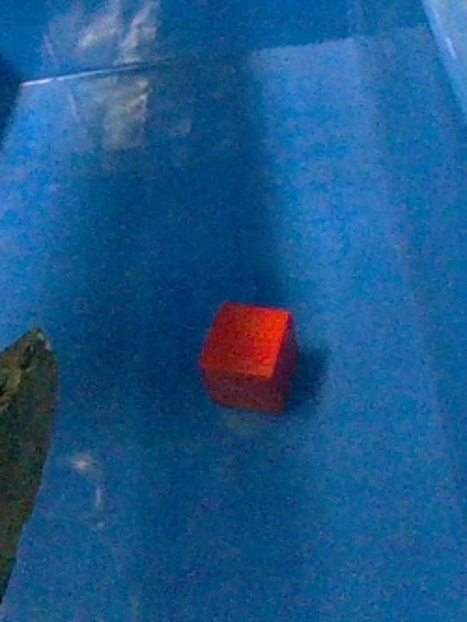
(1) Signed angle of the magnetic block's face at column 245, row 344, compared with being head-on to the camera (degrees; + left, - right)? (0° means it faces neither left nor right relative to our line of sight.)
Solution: 11
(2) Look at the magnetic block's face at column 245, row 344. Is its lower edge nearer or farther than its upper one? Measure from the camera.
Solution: nearer
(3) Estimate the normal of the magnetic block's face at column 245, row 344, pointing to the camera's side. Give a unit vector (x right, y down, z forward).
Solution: x=-0.18, y=-0.50, z=-0.85
